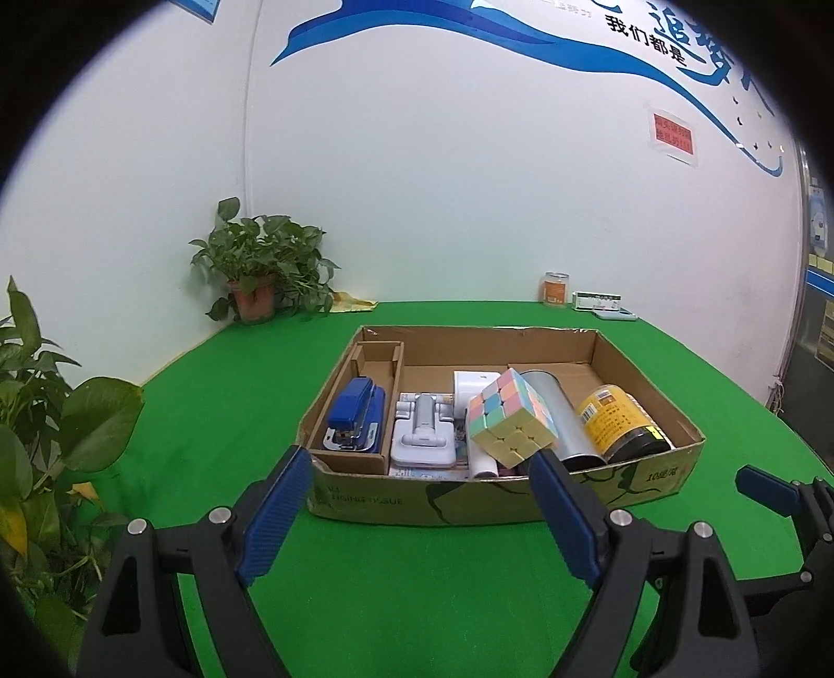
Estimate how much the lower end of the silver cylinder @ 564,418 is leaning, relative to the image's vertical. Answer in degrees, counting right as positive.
25

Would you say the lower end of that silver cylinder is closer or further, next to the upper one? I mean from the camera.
Closer.

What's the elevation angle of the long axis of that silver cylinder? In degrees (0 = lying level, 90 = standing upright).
6 degrees.

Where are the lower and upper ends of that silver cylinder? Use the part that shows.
588,474 and 537,364

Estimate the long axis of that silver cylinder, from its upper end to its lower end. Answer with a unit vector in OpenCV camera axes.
[-0.05, 0.44, -0.90]

